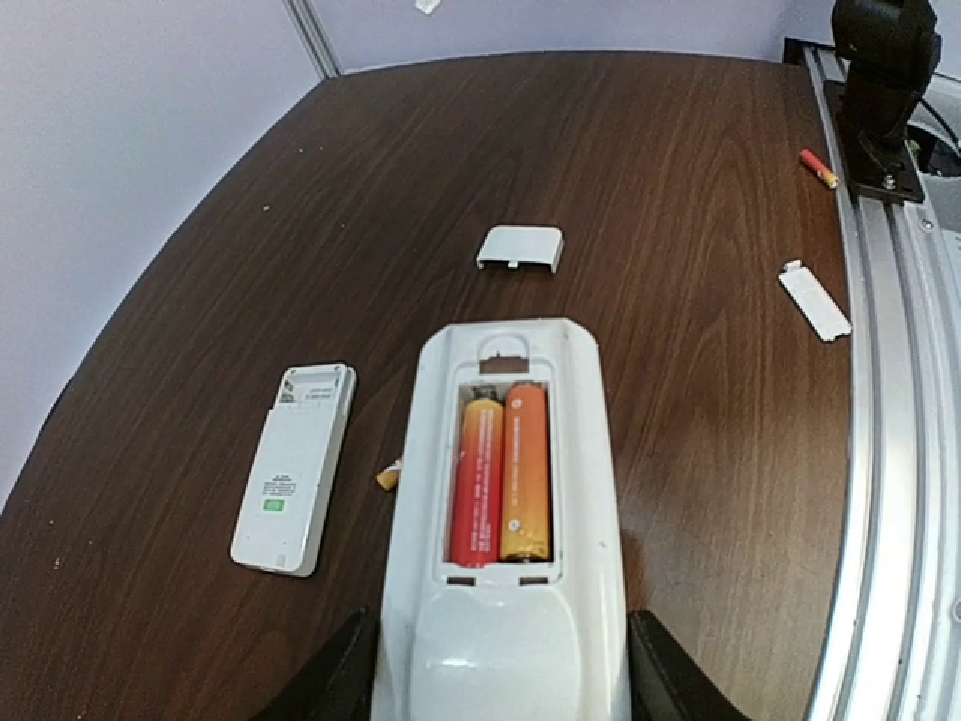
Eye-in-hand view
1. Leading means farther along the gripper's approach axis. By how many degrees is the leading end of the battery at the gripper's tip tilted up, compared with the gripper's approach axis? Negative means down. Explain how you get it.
Ends: upper (x=526, y=383); lower (x=526, y=561)
Axis, lower to upper (right, down, forward): (0.05, -0.74, 0.67)
Fingers: (0.04, -0.38, 0.92)
Result: 25
